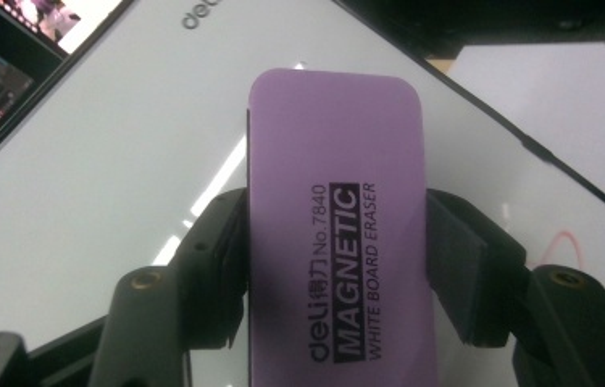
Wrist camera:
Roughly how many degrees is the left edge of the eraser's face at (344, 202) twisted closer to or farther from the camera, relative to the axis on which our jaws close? 6 degrees closer
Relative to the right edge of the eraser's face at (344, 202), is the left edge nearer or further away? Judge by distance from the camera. nearer
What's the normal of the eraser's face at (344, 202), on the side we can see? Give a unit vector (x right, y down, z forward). (0.11, -0.11, -0.99)
